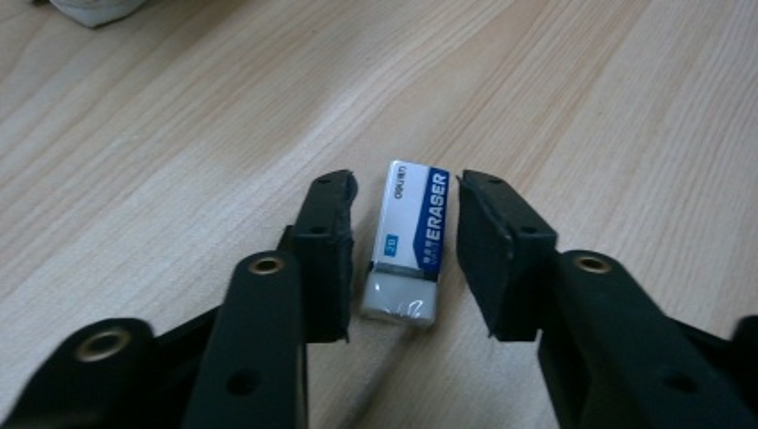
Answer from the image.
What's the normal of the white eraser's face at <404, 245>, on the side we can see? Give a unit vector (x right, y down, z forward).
[0.07, -0.42, -0.91]

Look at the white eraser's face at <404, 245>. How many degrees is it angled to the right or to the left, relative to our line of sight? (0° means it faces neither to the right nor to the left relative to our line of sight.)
Right by 8°.

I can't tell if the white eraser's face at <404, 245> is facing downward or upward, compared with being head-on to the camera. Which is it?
Up.

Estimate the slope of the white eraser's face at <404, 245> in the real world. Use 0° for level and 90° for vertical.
1°.

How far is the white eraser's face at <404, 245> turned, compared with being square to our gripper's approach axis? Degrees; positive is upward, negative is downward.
42

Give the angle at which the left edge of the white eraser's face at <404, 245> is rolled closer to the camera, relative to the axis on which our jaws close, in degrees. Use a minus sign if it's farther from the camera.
4

